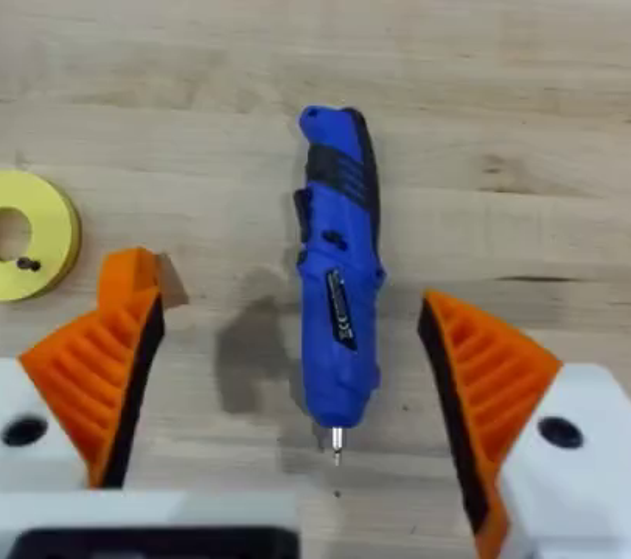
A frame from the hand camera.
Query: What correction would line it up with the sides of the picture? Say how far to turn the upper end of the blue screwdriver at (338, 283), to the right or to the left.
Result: 0 deg
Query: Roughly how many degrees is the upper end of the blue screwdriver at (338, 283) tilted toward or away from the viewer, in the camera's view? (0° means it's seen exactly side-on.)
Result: away from the viewer by 7 deg
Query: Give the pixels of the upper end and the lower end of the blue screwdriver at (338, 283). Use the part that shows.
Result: (338, 105) and (338, 465)
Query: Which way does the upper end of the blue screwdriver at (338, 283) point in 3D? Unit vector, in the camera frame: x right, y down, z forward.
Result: (0.01, -0.99, 0.12)
